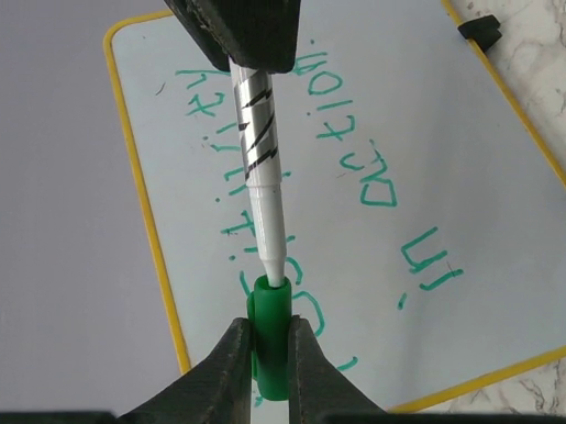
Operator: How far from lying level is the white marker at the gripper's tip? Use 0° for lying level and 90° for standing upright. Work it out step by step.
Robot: Ends: upper (249, 60); lower (277, 286)
Axis, lower to upper (right, down, forward): (-0.11, -0.97, -0.19)
Up: (-0.76, -0.10, -0.64)
Result: 18°.
